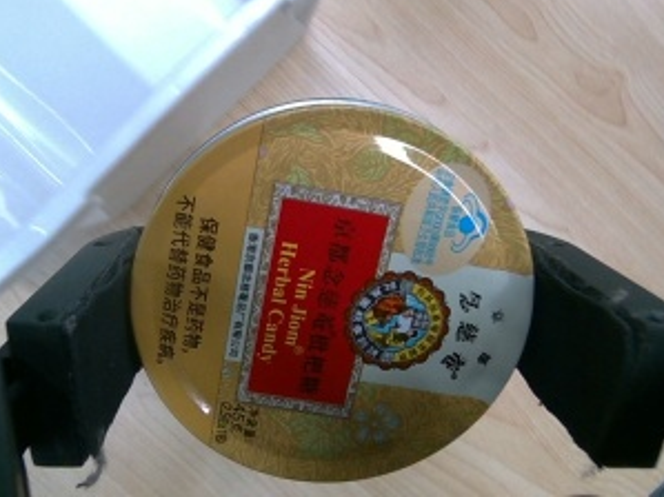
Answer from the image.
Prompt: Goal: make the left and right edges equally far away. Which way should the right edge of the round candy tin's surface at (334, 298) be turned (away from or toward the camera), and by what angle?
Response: Turn it toward the camera by 6°

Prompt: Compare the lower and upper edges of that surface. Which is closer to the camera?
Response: Upper

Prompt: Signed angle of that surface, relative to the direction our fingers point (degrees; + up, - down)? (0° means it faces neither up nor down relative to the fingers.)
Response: 6

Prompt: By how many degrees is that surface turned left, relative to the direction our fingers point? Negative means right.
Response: 1

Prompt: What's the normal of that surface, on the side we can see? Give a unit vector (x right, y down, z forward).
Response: x=0.09, y=0.24, z=-0.97

